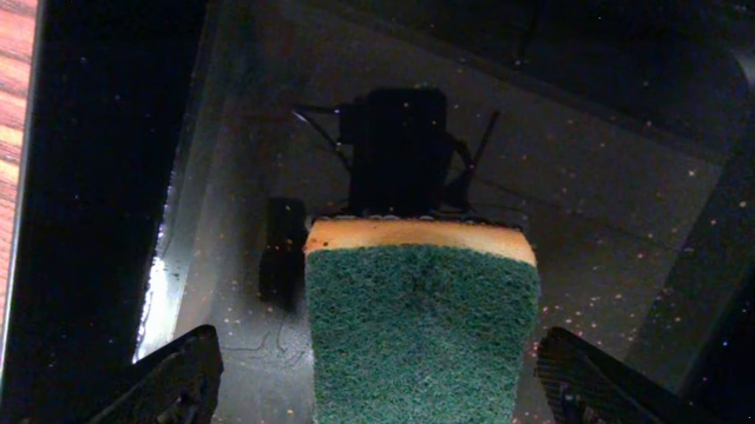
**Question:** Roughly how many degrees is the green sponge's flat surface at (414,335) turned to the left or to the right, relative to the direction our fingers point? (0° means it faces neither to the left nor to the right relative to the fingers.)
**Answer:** To the left by 2°.

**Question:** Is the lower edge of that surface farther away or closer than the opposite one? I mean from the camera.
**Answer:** Farther away.

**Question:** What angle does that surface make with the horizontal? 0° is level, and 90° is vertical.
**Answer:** 2°.

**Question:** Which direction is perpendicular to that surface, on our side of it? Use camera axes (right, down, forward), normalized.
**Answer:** x=-0.03, y=0.20, z=-0.98

